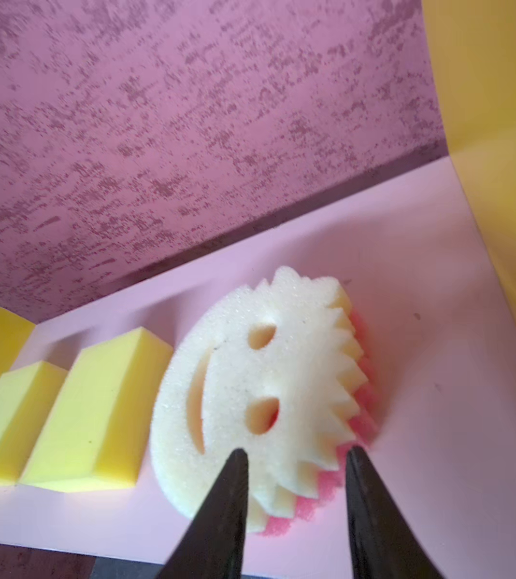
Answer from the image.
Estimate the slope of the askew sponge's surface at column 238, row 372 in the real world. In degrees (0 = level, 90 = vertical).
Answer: 1°
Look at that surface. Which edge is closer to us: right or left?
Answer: right
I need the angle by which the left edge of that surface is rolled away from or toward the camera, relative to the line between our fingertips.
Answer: 29° away
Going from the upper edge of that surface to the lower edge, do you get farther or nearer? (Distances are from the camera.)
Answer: nearer
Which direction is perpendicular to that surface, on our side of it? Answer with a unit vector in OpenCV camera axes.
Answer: x=-0.54, y=-0.57, z=-0.62
